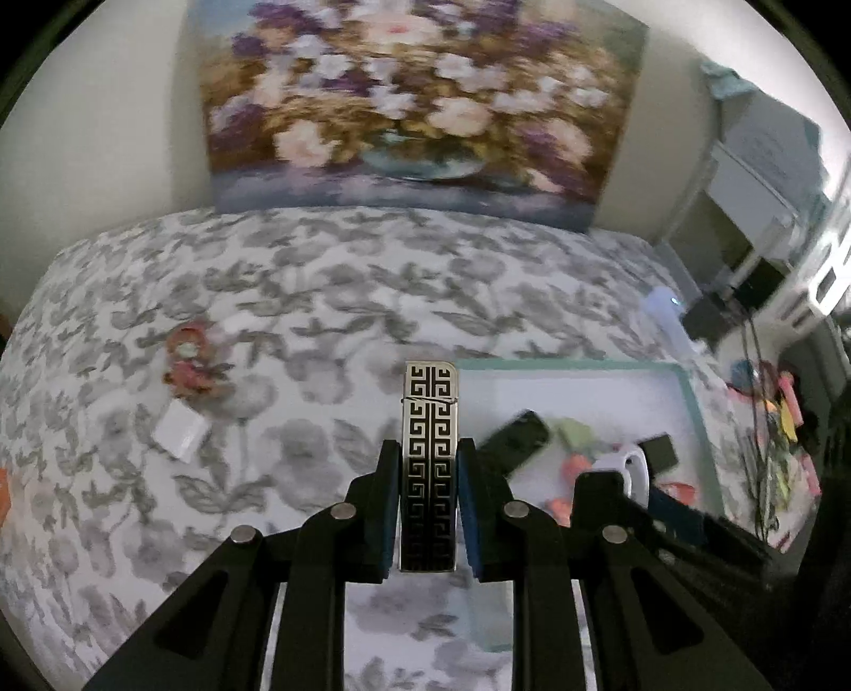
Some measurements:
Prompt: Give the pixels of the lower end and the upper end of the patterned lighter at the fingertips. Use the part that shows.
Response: [422, 572] and [435, 361]

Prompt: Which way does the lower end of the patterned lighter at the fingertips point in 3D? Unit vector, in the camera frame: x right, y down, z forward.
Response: (-0.06, 0.93, -0.37)

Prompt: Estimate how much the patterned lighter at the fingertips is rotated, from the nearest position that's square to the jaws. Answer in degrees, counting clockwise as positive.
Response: 4

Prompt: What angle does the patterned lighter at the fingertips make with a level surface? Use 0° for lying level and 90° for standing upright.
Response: 13 degrees.

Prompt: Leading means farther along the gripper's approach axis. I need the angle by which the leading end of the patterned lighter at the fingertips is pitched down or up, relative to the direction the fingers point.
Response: Up by 56 degrees.

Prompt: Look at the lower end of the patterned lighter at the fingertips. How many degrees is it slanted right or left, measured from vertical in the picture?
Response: Left by 4 degrees.

